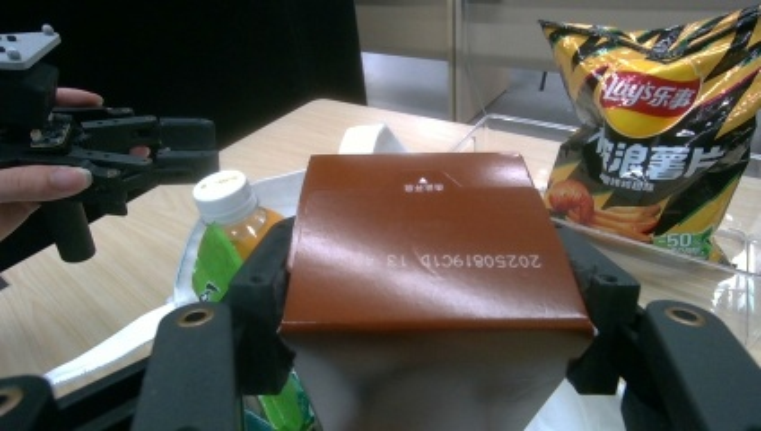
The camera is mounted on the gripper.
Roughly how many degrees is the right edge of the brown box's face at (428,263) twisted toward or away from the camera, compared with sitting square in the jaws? 1 degree toward the camera
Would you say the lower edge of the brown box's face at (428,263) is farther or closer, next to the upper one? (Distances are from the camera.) Closer
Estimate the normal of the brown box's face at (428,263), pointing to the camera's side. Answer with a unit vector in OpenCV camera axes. x=-0.01, y=-0.71, z=-0.71
